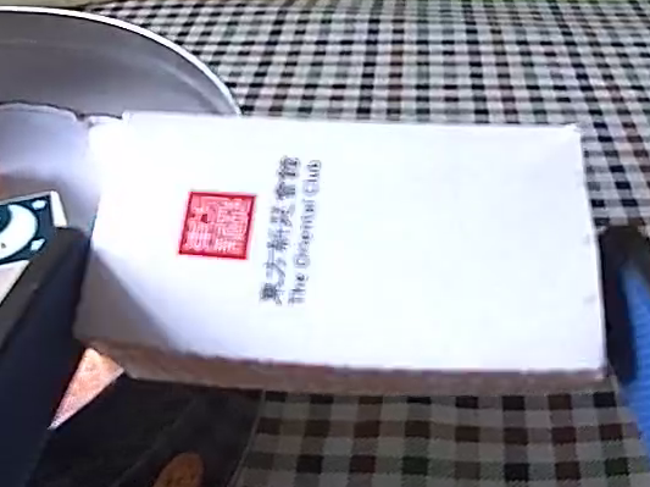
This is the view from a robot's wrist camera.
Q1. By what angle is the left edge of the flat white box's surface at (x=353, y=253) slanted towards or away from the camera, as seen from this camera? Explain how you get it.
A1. Normal (right, down, forward): x=-0.11, y=-0.38, z=-0.92
Result: 5° away from the camera

